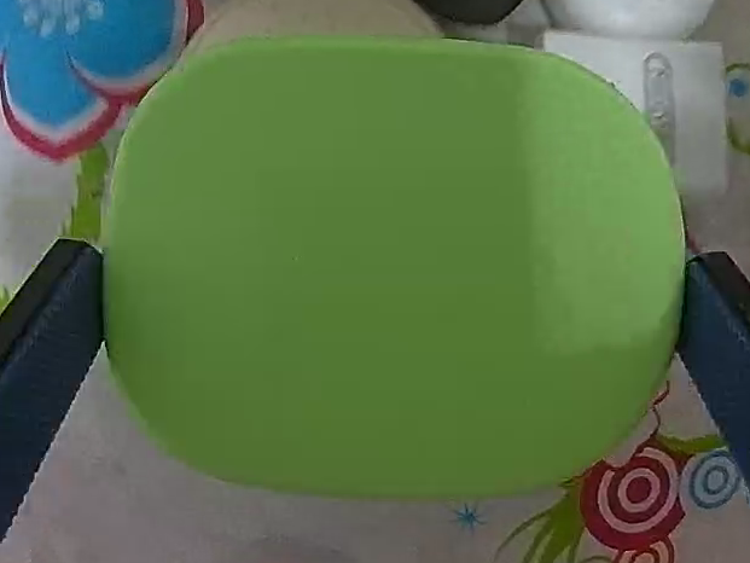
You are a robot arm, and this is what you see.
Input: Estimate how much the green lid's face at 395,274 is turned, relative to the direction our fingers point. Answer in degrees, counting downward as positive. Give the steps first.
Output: Normal (right, down, forward): [-0.03, 0.04, -1.00]
Fingers: [0.00, -0.55, 0.83]
Result: -31
